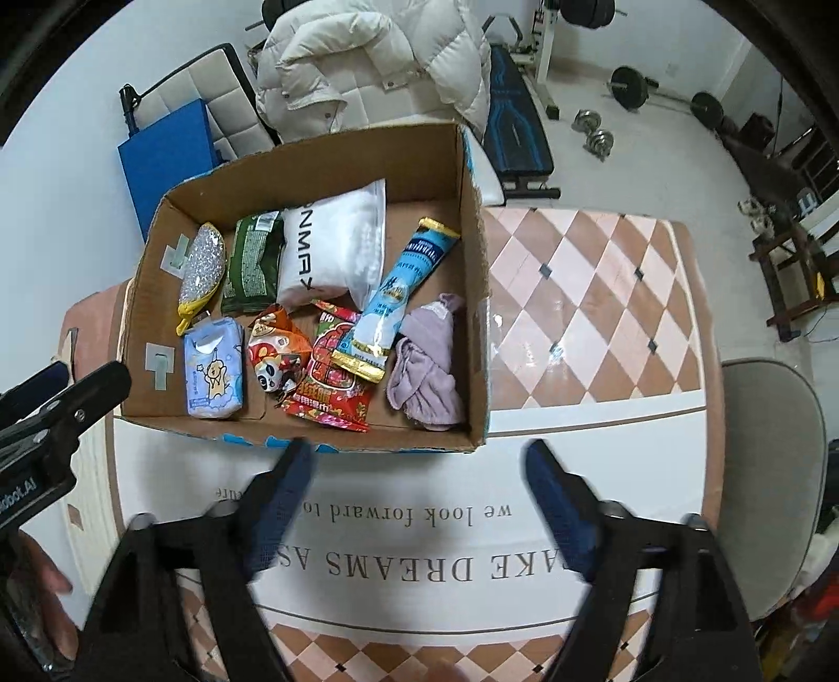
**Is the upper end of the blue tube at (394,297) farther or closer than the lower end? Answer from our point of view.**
Farther

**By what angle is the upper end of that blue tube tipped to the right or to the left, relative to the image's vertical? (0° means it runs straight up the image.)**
To the right by 31°

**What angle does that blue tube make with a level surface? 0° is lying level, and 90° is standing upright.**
14°

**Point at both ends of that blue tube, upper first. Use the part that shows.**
(441,223) and (350,373)

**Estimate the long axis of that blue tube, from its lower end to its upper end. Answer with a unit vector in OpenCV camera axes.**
(0.43, -0.82, 0.38)

